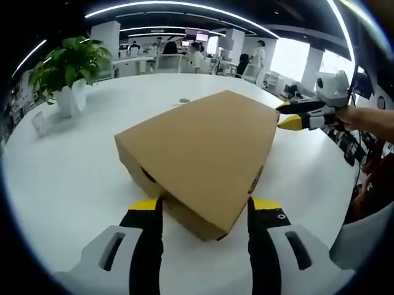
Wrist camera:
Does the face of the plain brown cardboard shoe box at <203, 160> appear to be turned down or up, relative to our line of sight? up
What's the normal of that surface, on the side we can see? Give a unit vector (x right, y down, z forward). [0.09, -0.71, -0.70]
